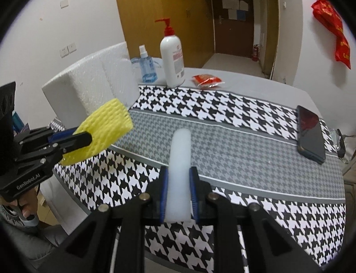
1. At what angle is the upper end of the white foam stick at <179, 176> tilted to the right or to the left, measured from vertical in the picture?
To the right by 2°.
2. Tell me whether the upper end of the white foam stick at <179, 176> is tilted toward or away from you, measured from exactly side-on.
Away from me.
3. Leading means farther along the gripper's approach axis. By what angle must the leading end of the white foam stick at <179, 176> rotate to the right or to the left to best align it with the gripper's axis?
Turn it to the left by 3°.
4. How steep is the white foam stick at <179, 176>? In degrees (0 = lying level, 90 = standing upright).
2°.
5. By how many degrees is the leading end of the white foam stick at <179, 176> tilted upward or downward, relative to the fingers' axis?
Upward by 35°.
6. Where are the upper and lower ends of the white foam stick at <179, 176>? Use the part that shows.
<181, 128> and <177, 223>
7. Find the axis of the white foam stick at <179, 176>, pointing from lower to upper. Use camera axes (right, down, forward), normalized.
[0.04, -0.77, 0.64]
